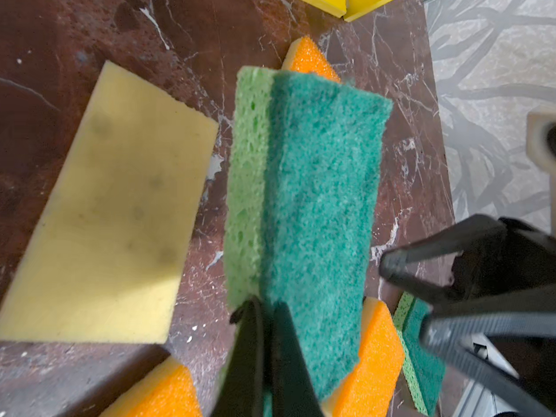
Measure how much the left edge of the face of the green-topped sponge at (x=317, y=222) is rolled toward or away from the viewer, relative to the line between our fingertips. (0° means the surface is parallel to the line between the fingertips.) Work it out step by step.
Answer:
Normal (right, down, forward): [0.72, 0.24, -0.65]
Line between the fingertips: [1.00, -0.01, 0.04]
Result: Toward the viewer by 44 degrees.
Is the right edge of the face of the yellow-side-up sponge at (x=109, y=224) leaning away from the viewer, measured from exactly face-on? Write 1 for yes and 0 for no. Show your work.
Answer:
Normal (right, down, forward): [0.72, -0.01, -0.69]
Result: 1
